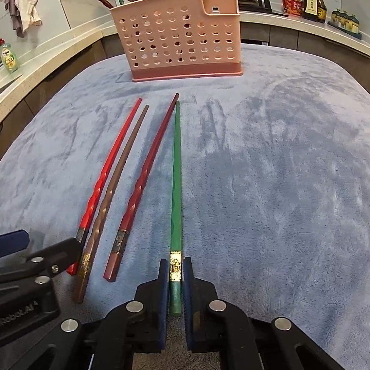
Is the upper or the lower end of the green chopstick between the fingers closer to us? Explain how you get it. Ends: lower (175,315); upper (178,101)
Axis, upper to lower (right, down, forward): [0.01, 0.72, -0.70]
Result: Lower.
